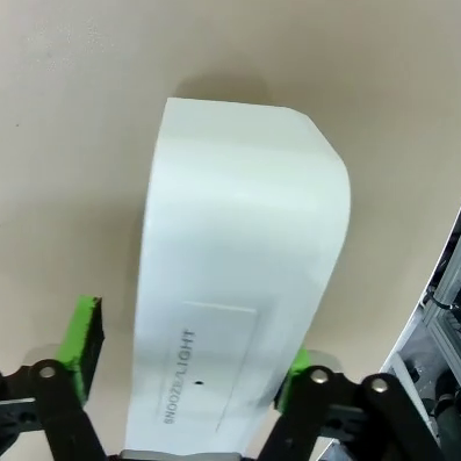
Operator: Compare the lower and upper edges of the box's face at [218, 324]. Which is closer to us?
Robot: Upper.
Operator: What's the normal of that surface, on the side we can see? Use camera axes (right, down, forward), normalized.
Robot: [0.07, 0.52, -0.85]
